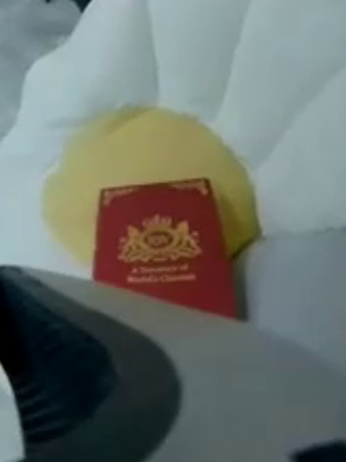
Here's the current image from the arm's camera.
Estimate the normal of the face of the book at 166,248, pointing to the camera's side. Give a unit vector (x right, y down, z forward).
x=-0.07, y=-0.53, z=-0.84

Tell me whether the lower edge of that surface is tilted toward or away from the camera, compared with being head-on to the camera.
Toward the camera

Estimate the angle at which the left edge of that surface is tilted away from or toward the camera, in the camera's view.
5° away from the camera

